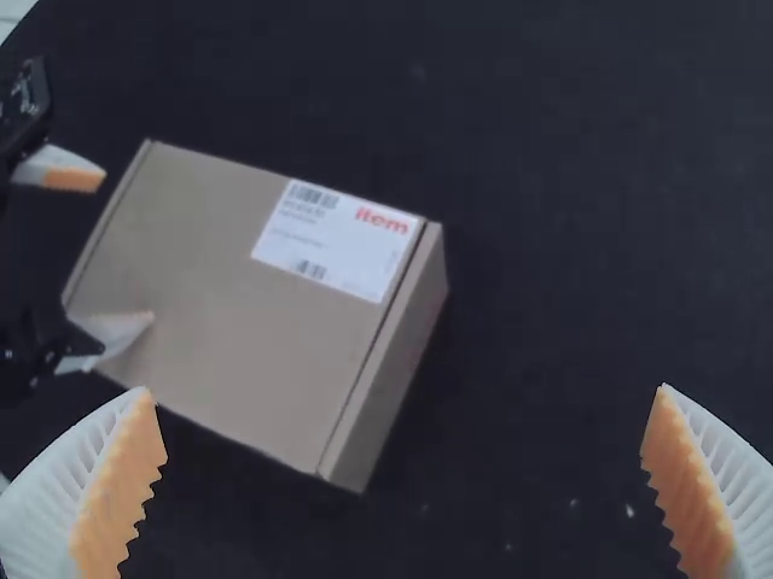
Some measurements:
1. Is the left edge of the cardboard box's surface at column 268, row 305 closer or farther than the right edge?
farther
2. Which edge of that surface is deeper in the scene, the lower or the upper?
the upper edge
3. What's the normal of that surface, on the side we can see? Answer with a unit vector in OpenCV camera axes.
[-0.14, -0.36, -0.92]
